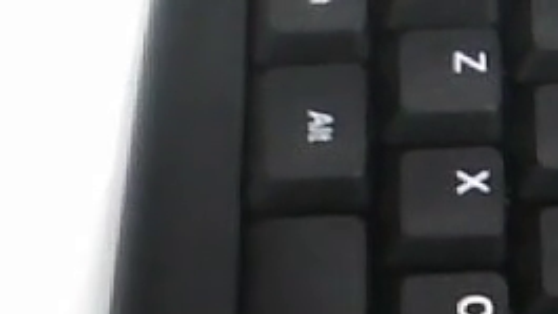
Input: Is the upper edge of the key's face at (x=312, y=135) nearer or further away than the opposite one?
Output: Further away
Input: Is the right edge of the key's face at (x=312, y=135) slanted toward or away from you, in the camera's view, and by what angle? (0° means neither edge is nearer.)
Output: 17° toward
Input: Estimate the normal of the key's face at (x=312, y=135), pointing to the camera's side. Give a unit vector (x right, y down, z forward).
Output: (-0.28, -0.50, -0.82)
